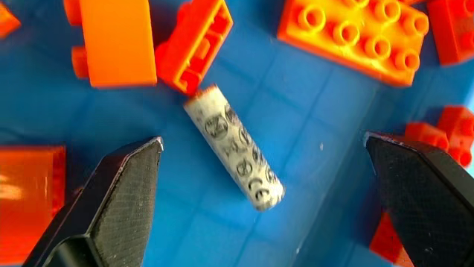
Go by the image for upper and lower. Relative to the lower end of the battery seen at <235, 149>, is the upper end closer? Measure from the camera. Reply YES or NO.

YES

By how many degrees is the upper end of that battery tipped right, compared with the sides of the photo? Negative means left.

-33

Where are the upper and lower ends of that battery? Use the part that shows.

<199, 92> and <272, 206>

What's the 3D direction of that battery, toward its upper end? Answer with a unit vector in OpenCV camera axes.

x=-0.52, y=-0.82, z=-0.25

